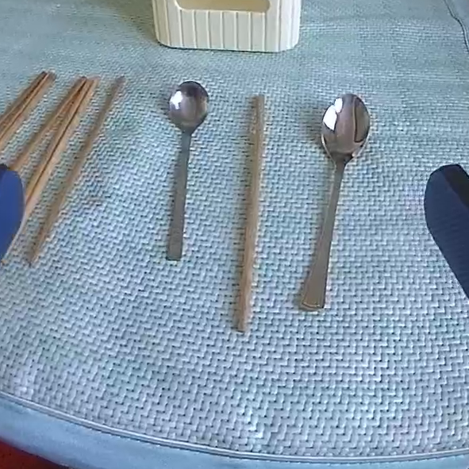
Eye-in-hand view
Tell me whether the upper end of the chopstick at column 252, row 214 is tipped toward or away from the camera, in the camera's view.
Away from the camera
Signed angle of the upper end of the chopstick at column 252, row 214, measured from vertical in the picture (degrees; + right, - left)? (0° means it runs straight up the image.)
5
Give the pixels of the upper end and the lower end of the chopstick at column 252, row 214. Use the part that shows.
column 260, row 95 and column 241, row 332
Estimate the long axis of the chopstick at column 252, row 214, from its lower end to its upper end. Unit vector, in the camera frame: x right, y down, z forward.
(0.09, -0.80, 0.60)
